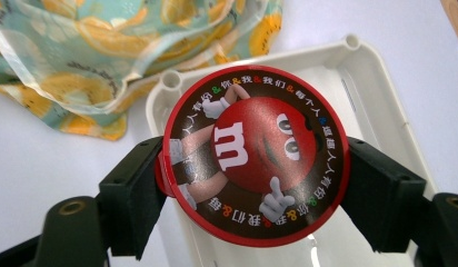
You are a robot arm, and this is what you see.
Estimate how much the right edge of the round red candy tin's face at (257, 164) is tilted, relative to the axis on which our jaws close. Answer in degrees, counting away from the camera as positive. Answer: 4
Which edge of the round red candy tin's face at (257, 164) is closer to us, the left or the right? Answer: The left edge.
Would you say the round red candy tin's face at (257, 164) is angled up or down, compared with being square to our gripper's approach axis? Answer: Up.
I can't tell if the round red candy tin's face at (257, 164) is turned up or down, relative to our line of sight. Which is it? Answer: Up.
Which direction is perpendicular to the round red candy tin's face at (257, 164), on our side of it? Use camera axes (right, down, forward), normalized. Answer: [0.08, -0.28, -0.96]
